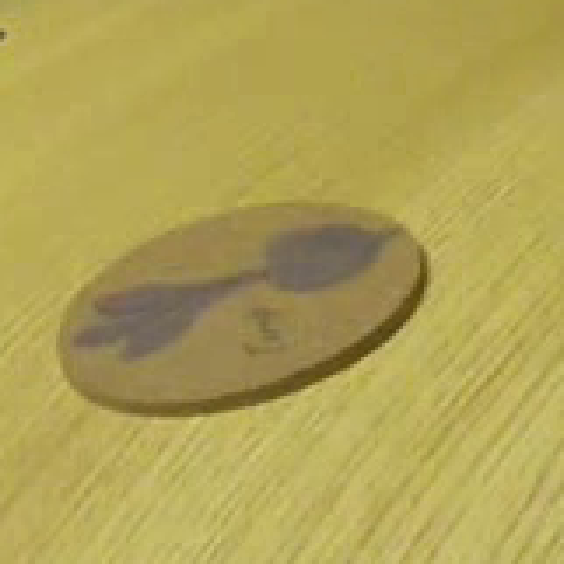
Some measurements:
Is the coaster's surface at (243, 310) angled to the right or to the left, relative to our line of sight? Left
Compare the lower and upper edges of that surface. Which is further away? Upper
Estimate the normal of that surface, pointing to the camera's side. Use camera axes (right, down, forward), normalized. x=-0.23, y=-0.81, z=-0.54
